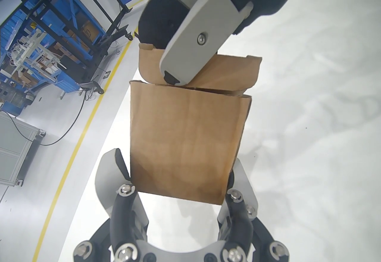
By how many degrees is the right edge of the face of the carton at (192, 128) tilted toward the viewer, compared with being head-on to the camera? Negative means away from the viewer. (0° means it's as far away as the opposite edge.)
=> 3
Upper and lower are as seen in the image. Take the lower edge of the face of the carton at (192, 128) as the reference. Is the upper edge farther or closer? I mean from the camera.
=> Closer
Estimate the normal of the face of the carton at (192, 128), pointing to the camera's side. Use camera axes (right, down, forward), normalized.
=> x=-0.07, y=0.17, z=-0.98
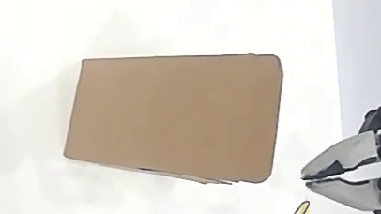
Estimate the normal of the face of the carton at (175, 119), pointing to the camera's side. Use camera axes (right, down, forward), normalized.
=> x=-0.57, y=-0.21, z=-0.79
